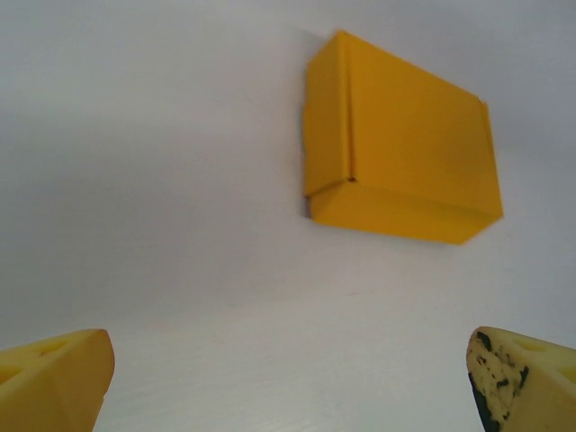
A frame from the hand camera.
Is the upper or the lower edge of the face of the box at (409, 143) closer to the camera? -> The lower edge.
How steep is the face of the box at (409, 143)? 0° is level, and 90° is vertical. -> 1 degree.
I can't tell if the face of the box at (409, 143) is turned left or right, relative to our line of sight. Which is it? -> Right.
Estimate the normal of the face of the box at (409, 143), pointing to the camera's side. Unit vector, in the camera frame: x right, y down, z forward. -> [0.48, -0.23, -0.85]
